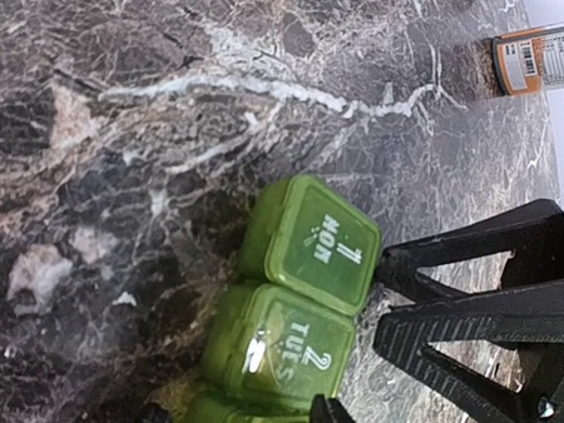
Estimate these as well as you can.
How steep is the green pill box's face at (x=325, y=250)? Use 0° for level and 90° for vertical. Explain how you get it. Normal (right, down, forward): [0.68, -0.07, -0.73]
Up: [0.71, -0.01, -0.71]
Result: 4 degrees.
